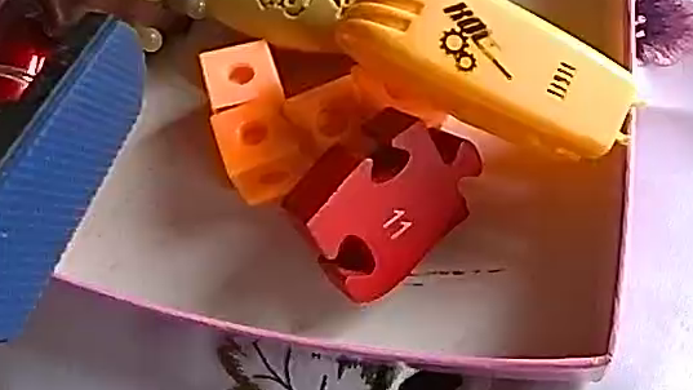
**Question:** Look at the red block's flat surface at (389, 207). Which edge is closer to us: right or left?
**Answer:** Left.

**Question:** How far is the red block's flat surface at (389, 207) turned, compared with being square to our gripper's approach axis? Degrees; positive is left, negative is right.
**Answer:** -38

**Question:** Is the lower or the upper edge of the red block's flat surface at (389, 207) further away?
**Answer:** Lower.

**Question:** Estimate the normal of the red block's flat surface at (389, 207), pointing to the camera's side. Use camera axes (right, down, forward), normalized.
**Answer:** x=0.46, y=0.28, z=-0.84

